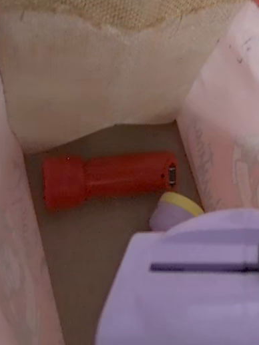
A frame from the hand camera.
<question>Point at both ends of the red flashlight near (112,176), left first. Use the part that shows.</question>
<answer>(42,186) and (177,168)</answer>
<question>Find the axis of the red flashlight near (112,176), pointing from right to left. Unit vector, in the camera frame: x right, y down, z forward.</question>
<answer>(-0.95, 0.11, -0.28)</answer>
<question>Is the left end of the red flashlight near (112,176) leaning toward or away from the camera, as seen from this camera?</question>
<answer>Toward.</answer>
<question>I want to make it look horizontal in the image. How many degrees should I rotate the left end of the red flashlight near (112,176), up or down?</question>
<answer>Turn it 8 degrees up.</answer>
